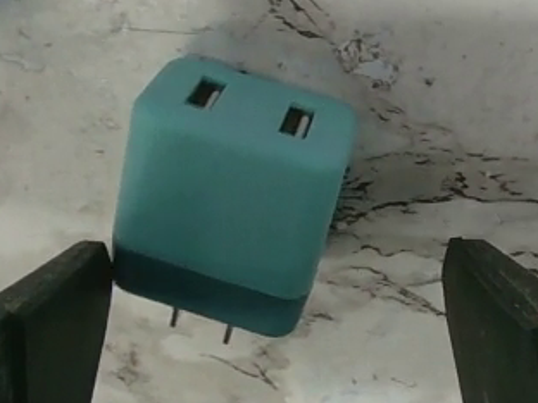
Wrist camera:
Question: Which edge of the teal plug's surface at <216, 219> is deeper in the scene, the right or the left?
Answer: The left edge.

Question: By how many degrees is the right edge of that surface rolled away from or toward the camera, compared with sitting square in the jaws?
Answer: 8 deg toward the camera.

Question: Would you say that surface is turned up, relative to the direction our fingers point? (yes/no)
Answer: Yes.

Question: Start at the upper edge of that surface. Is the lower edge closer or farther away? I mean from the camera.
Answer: Farther away.

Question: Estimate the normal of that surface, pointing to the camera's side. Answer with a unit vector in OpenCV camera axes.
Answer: x=-0.18, y=0.48, z=-0.86

